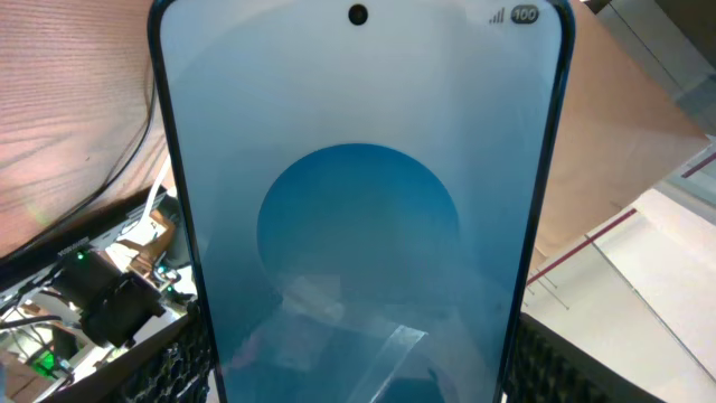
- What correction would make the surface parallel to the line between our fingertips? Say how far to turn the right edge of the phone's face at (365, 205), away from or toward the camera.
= Turn it 1 deg away from the camera
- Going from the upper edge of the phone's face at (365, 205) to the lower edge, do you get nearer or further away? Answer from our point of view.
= Further away
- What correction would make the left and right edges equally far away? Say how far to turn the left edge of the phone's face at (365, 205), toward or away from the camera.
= Turn it 1 deg toward the camera
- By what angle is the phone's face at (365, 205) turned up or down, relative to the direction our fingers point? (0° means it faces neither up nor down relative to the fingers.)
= 6 deg up
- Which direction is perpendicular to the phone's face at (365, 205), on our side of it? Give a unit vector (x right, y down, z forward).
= [-0.03, 0.34, -0.94]
